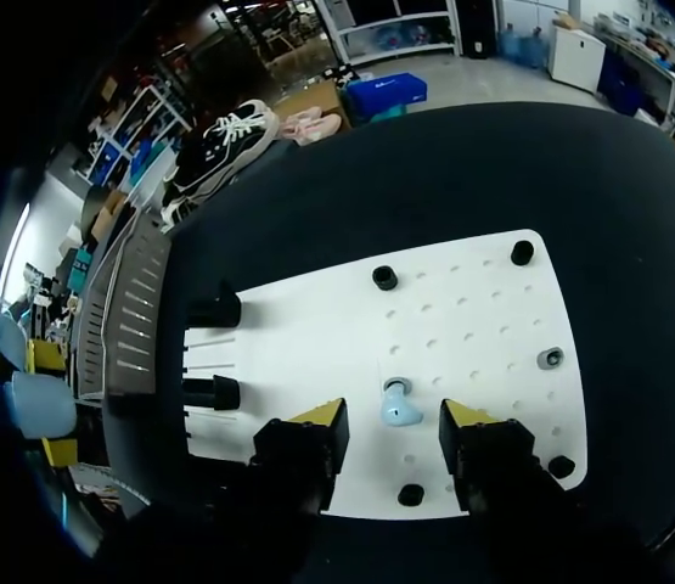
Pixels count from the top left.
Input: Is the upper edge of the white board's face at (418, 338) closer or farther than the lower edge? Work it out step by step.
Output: Normal (right, down, forward): (-0.42, -0.34, -0.84)
Result: Farther.
